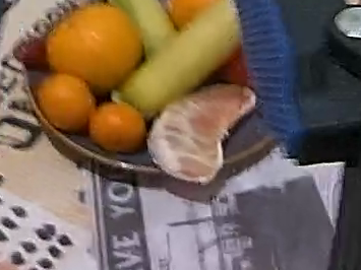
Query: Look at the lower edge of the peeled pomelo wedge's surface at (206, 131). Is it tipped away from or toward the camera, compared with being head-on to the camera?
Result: toward
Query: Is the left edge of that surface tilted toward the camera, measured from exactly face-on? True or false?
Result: true
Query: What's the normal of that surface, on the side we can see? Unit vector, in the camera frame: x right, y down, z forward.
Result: (0.37, -0.62, -0.69)
